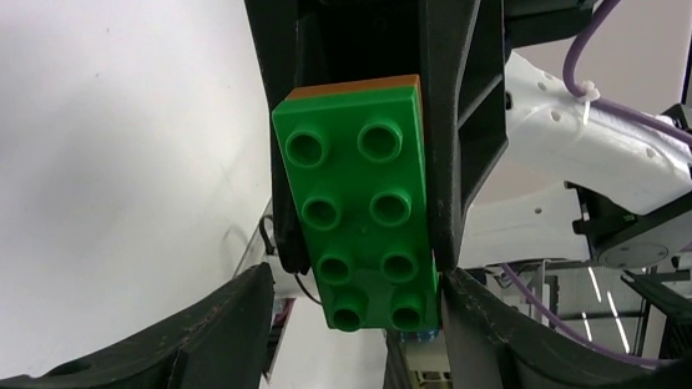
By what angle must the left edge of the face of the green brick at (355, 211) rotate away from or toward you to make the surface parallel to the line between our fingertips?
turn it toward me by 5°
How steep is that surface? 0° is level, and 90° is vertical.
86°
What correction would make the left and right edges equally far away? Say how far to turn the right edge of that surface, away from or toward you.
turn it away from me by 8°
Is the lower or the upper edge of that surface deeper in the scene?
lower
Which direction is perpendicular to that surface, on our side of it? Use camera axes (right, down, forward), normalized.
x=-0.14, y=0.45, z=-0.88
